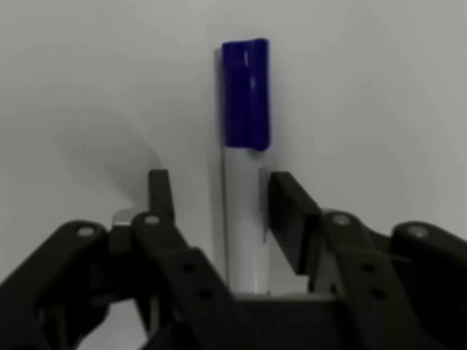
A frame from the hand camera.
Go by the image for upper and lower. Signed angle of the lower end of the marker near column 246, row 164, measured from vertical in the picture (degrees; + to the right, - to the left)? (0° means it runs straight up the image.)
0
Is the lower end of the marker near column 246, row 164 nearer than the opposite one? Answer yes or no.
no
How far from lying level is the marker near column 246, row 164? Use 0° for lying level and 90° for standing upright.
6 degrees
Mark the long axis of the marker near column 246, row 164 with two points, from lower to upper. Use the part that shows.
column 246, row 292 and column 246, row 39
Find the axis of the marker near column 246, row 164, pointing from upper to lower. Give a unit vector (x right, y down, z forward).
[0.00, 0.95, 0.30]
